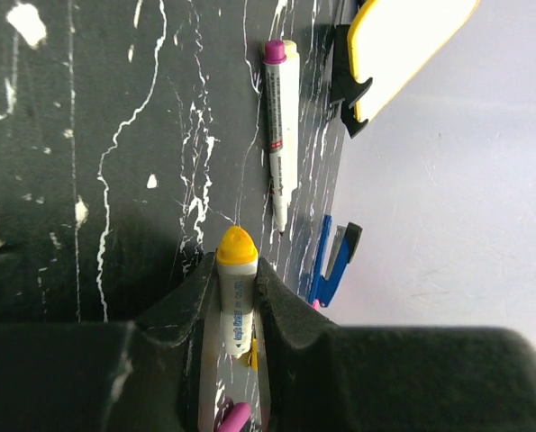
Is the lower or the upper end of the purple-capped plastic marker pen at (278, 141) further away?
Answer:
Lower
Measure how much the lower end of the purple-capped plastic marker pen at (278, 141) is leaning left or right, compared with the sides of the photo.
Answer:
Right by 2 degrees
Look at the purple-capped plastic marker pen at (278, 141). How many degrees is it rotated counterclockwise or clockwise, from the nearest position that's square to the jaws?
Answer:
Counterclockwise by 6 degrees
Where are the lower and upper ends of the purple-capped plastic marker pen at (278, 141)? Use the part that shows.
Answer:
(281, 233) and (274, 40)
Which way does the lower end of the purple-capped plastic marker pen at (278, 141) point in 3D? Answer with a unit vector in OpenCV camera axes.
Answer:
(0.05, 0.68, 0.73)
